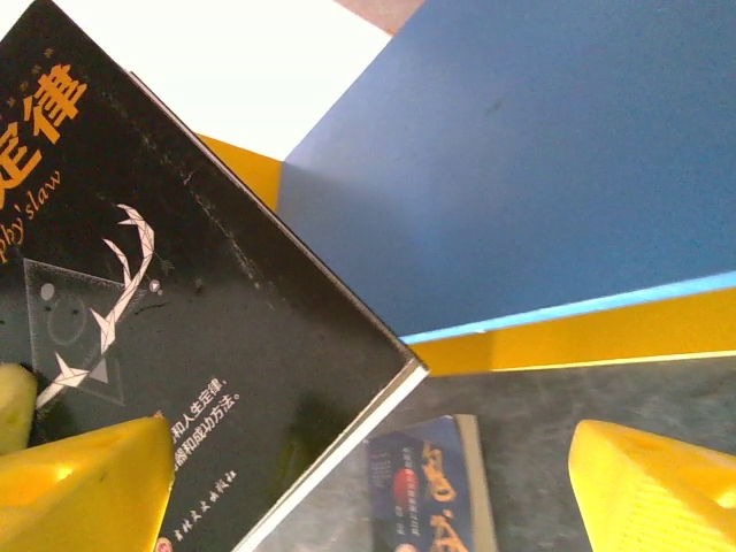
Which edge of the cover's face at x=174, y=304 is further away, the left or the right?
left

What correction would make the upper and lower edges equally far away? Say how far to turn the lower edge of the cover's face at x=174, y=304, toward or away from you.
turn it 5 deg away from me

